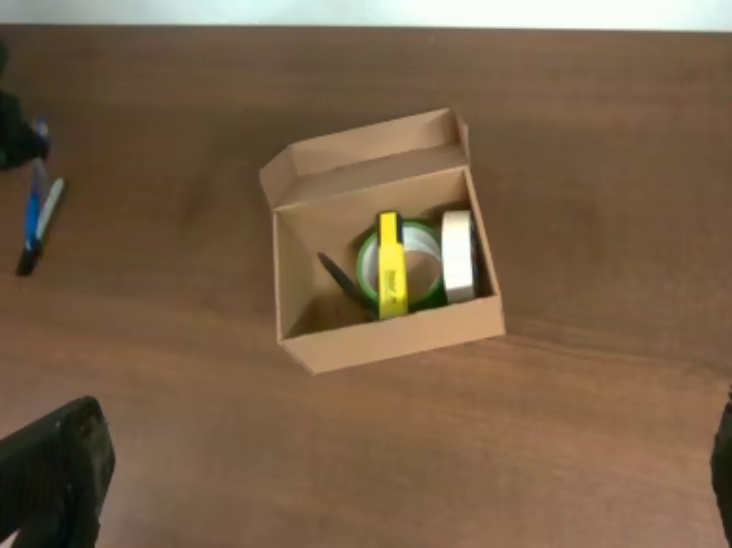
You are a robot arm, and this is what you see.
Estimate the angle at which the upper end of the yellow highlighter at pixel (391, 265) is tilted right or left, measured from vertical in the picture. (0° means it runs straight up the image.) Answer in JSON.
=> {"direction": "left", "degrees": 3}
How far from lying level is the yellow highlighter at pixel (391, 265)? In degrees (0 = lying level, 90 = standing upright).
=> 10 deg
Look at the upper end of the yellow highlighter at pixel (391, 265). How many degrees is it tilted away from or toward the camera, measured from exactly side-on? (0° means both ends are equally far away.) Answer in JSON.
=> {"direction": "away", "degrees": 16}
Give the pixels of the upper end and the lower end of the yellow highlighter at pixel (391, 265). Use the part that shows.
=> (388, 213) and (394, 318)
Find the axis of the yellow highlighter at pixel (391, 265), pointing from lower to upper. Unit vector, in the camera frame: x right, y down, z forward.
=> (-0.04, -0.96, 0.27)
